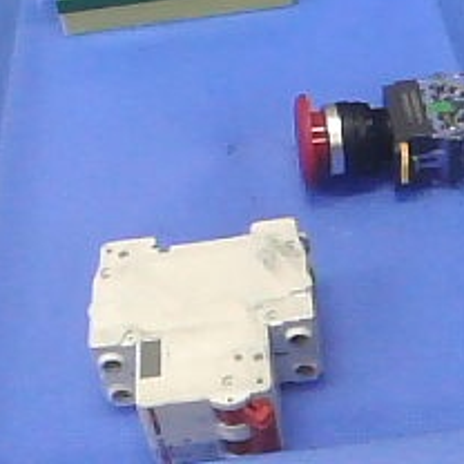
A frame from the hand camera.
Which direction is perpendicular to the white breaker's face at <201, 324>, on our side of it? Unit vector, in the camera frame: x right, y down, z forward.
(-0.14, -0.62, -0.77)
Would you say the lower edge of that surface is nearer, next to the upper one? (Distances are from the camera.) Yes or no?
yes
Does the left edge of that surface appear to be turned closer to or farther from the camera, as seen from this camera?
farther
